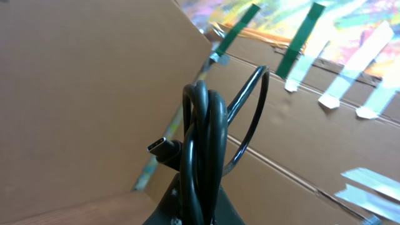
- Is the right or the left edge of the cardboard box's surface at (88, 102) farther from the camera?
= right
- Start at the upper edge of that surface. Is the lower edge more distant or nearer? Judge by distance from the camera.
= more distant
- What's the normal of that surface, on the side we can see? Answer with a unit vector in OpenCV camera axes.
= [0.75, 0.47, -0.47]
